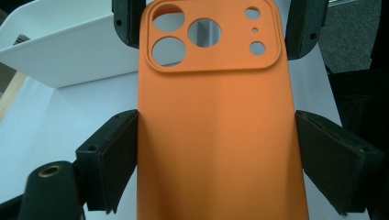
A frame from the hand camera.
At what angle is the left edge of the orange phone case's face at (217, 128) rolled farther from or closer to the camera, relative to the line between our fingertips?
1° farther.

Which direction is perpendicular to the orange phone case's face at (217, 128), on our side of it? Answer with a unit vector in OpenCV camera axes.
x=-0.02, y=-0.19, z=-0.98

